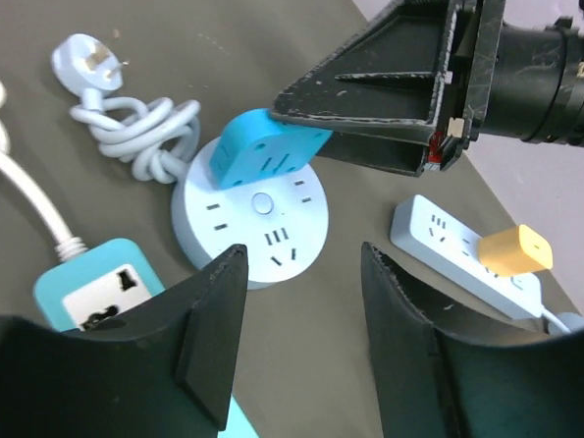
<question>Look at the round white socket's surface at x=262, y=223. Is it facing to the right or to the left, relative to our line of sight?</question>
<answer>right</answer>
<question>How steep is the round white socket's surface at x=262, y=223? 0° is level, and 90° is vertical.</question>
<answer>1 deg</answer>
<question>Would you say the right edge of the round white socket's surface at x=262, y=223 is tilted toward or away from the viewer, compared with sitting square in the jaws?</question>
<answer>away</answer>
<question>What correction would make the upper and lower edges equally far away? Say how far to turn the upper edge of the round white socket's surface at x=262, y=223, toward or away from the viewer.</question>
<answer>turn it toward the viewer by 19 deg</answer>
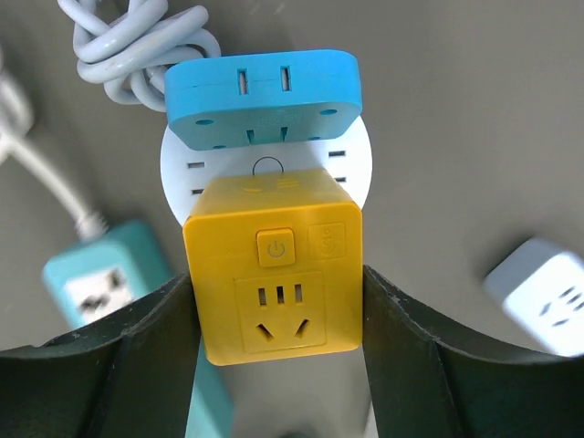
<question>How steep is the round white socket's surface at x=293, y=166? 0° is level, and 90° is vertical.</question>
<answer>4 deg</answer>
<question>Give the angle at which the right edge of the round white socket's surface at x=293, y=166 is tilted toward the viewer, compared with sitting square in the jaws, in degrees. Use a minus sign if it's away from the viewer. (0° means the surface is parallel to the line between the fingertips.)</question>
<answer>-1</answer>
